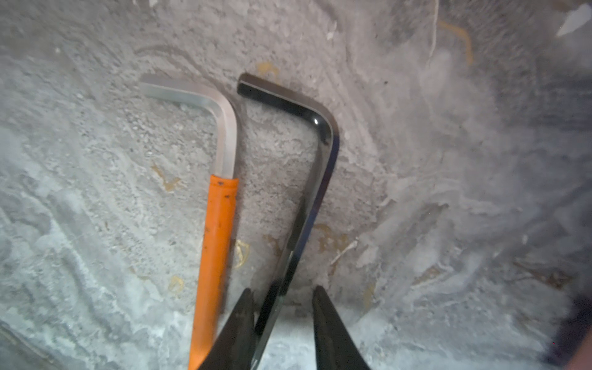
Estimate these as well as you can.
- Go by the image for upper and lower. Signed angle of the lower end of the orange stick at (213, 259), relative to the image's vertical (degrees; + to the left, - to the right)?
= 7
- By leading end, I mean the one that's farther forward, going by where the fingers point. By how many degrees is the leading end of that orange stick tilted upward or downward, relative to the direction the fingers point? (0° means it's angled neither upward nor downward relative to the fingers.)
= Upward by 74°.
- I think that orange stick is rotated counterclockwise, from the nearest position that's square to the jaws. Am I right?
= No.
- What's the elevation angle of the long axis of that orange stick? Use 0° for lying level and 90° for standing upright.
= 1°.
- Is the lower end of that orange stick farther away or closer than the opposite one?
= Farther away.
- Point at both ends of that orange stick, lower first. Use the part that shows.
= (199, 369) and (222, 176)
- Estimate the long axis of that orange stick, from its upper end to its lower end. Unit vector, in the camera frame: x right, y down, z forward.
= (-0.18, 0.97, 0.18)
